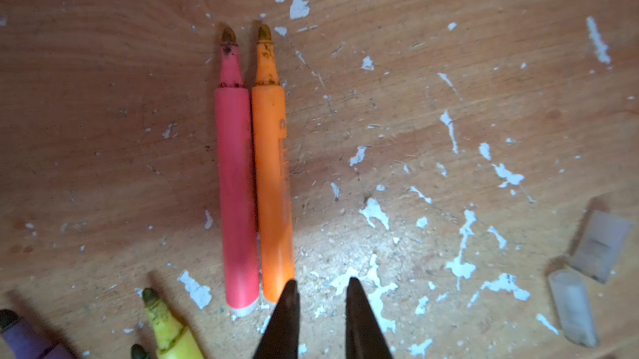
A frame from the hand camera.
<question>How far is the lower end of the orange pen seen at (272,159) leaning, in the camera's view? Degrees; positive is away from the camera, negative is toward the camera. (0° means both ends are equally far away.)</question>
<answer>8</answer>
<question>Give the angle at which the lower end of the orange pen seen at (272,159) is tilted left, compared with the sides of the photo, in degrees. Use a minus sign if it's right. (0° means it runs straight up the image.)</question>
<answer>-3</answer>
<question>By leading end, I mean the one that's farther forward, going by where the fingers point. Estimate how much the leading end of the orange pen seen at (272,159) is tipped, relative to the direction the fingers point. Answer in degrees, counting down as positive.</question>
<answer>-66</answer>
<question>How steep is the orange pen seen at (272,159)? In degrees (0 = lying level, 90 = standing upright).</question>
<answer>1 deg</answer>
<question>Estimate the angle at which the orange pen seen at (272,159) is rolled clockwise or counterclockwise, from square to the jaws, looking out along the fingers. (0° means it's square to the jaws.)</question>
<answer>3 deg counterclockwise</answer>
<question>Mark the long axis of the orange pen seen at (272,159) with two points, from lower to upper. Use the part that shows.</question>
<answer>(280,302) and (265,25)</answer>
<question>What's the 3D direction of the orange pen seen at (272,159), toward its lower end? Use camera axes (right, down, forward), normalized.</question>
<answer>x=0.05, y=0.98, z=0.19</answer>
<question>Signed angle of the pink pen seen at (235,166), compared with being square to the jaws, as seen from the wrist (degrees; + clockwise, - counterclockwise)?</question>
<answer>-2</answer>
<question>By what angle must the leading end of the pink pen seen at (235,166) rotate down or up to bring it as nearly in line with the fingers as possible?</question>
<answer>Turn it 66 deg down</answer>
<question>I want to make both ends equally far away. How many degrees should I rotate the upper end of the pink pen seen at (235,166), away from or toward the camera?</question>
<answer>Turn it 9 deg away from the camera</answer>
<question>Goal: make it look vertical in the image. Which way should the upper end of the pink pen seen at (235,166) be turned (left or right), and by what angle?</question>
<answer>Turn it 3 deg right</answer>
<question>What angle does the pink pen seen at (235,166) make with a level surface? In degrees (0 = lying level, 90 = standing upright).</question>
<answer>0 deg</answer>
